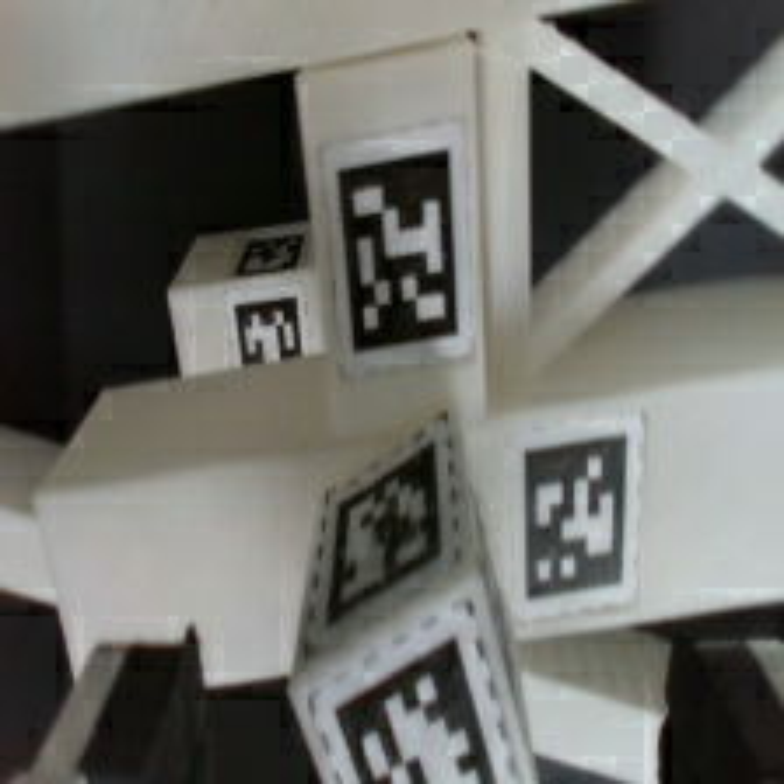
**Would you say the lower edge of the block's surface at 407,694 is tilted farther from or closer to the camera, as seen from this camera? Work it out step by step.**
Normal (right, down, forward): x=-0.02, y=0.42, z=-0.91
Result: Farther.

